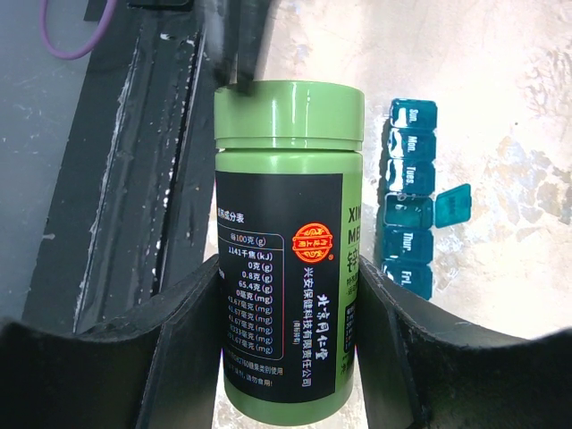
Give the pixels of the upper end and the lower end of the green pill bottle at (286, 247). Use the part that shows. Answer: (281, 81) and (291, 425)
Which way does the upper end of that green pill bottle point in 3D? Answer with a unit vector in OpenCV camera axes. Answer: x=-0.03, y=-0.98, z=-0.18
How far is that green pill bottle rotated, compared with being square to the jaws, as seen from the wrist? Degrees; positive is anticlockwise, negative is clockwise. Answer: 2
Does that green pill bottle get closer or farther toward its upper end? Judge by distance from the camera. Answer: Closer.
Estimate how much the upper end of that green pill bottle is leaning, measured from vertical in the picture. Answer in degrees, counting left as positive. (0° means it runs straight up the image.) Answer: 2
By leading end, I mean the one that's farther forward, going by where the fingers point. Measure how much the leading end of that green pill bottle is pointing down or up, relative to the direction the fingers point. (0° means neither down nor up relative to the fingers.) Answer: Up by 51 deg.
